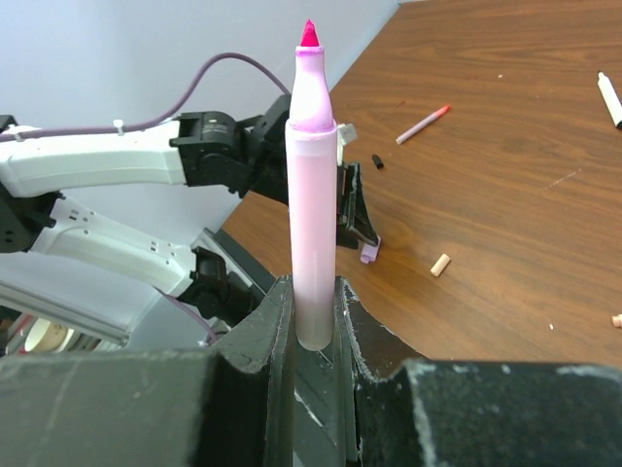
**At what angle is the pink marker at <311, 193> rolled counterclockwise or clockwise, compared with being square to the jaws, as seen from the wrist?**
0°

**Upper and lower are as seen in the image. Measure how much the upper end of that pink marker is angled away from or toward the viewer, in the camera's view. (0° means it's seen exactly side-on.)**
toward the viewer by 27°

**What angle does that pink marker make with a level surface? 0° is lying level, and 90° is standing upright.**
49°

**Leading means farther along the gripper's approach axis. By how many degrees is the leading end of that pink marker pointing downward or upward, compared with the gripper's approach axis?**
upward by 69°

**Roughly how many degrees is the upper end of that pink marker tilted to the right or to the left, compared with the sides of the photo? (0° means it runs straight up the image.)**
0°

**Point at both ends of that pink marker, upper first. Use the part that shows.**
<310, 20> and <312, 350>

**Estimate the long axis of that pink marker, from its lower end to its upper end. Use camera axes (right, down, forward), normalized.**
x=-0.01, y=-0.88, z=-0.47

